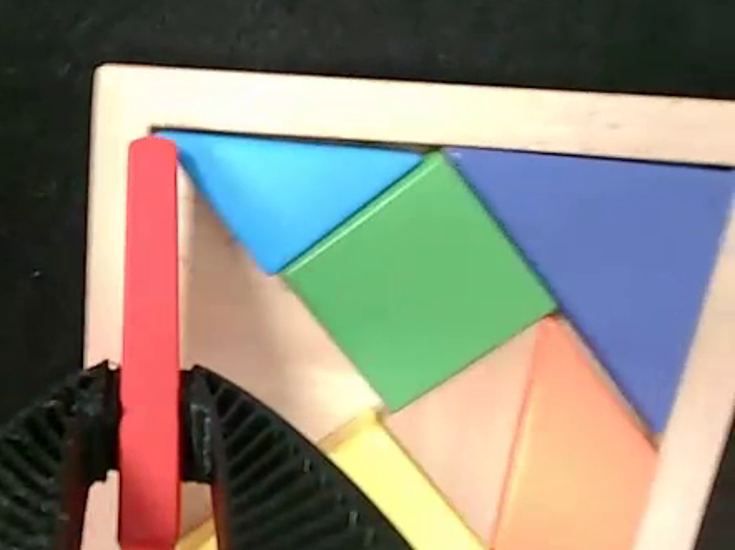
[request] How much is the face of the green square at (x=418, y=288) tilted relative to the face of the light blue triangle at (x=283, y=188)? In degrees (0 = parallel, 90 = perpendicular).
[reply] 2°
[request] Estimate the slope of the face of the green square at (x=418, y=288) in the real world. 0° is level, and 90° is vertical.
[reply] 1°
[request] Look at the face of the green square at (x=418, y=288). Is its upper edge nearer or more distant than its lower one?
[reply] Nearer
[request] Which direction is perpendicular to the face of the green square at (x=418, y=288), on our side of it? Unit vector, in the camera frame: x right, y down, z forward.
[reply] [0.05, 0.22, -0.98]
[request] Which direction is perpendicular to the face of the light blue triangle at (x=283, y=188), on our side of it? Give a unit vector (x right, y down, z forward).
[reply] [0.07, 0.22, -0.97]
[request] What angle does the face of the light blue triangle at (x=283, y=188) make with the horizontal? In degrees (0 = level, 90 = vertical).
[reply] 2°
